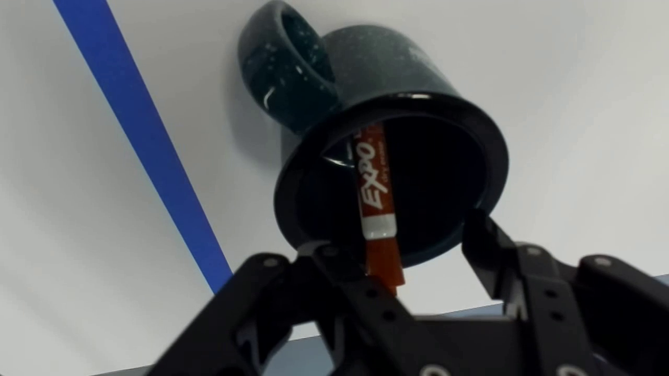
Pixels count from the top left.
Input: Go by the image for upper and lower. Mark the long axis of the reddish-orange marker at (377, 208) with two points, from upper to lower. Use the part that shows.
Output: (367, 124) and (387, 295)
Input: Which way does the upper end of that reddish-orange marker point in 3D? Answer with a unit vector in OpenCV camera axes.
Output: (-0.11, -0.99, 0.07)
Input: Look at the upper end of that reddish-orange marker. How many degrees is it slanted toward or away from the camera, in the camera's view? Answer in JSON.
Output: {"direction": "none", "degrees": 0}
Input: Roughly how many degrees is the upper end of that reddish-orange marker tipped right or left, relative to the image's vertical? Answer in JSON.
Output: {"direction": "left", "degrees": 7}
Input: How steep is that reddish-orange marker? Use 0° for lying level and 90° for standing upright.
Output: 44 degrees
